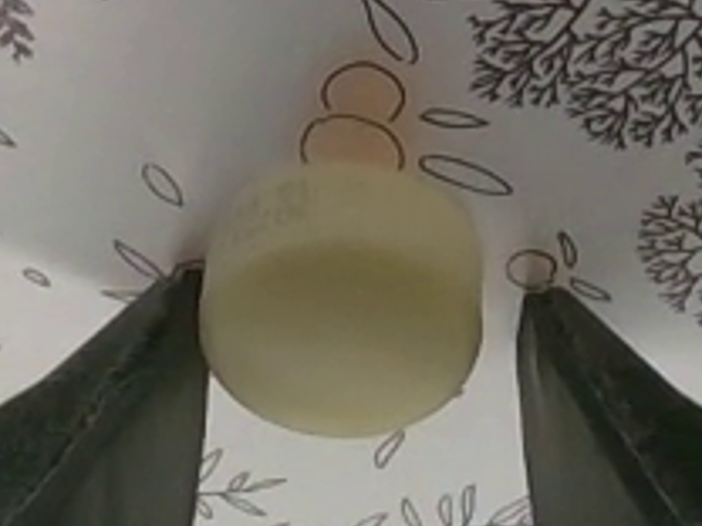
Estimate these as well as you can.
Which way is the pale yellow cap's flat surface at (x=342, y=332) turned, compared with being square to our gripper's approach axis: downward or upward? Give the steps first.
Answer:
Normal (right, down, forward): [-0.03, 0.53, -0.85]
Fingers: [0.02, -0.82, 0.57]
Result: Up
